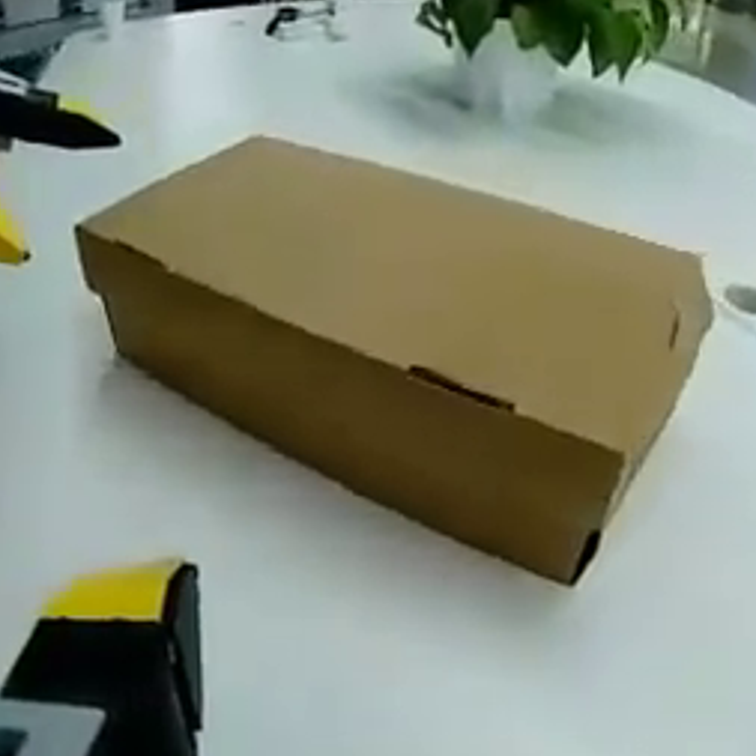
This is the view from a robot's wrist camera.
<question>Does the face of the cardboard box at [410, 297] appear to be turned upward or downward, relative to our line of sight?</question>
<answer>Up</answer>
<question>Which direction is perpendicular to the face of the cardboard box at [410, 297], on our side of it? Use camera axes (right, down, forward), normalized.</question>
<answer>x=-0.02, y=-0.75, z=-0.66</answer>
